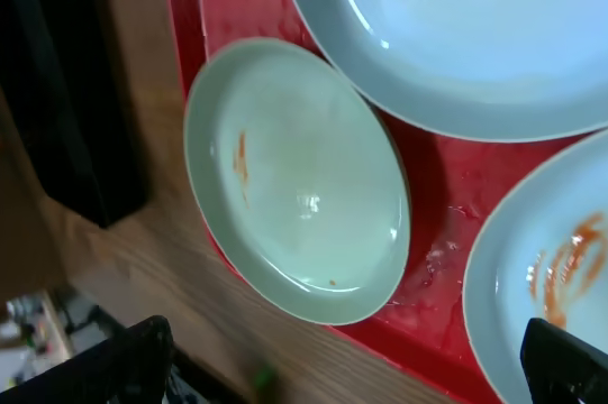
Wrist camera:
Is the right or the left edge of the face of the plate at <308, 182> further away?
Left

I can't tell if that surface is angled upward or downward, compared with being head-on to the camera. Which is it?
Down

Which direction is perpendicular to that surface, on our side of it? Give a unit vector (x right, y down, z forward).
x=-0.65, y=0.36, z=-0.67

